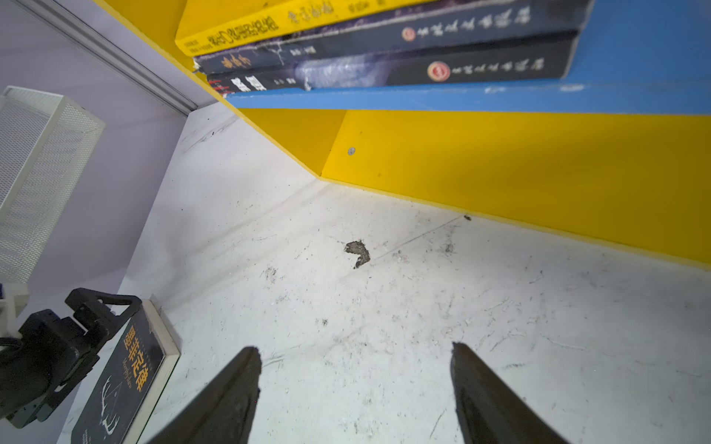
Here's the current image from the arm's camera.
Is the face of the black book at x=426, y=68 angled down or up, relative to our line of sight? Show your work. Normal (right, down, forward): x=-0.43, y=0.87, z=-0.26
Result: down
